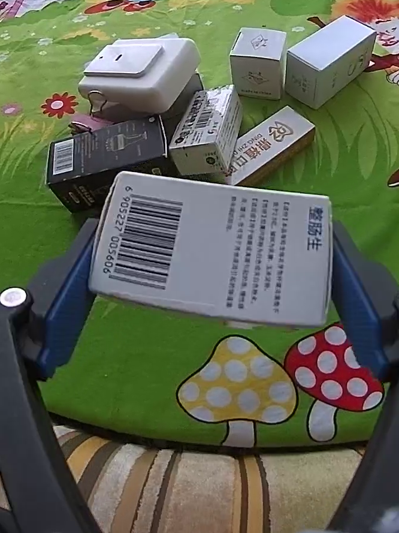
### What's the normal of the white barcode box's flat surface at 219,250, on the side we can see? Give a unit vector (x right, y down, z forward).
x=-0.07, y=-0.21, z=-0.97

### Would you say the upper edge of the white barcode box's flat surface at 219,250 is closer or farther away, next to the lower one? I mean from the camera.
farther away

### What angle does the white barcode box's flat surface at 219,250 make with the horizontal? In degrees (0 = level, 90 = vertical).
7°

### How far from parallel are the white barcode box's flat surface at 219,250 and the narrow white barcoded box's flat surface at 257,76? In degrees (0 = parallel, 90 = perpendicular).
80°

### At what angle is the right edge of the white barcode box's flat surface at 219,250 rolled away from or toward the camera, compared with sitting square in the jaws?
2° toward

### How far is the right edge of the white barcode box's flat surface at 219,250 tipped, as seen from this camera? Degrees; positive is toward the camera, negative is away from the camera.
1

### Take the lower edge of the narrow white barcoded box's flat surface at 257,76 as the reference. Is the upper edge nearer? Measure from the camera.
yes

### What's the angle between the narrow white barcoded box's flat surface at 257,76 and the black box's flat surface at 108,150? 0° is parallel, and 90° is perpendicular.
84°

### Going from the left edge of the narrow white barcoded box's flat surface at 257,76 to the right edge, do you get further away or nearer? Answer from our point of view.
nearer

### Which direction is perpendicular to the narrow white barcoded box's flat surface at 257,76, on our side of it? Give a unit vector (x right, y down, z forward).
x=-0.29, y=0.89, z=-0.35

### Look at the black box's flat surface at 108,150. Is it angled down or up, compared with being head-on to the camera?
up

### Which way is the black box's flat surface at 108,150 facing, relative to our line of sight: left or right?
left

